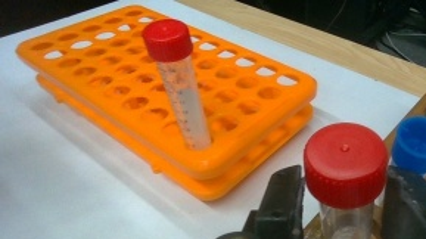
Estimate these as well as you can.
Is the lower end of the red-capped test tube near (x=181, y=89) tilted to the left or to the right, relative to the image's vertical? right
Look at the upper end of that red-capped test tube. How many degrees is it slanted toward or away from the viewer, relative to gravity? 4 degrees toward
